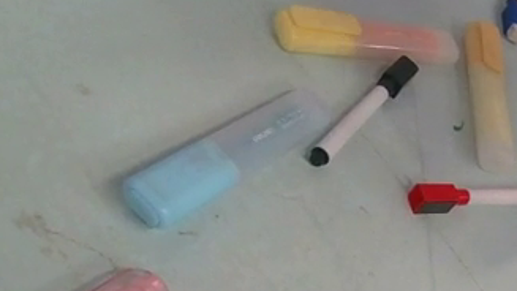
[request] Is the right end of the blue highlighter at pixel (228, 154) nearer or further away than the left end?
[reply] further away
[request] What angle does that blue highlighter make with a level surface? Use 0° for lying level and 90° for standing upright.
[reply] 4°
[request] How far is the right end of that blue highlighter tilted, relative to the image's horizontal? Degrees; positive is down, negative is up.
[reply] -30
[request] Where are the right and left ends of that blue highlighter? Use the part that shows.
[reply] (321, 101) and (131, 210)
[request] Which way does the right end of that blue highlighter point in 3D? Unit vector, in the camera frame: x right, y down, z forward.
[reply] x=0.63, y=-0.38, z=0.68
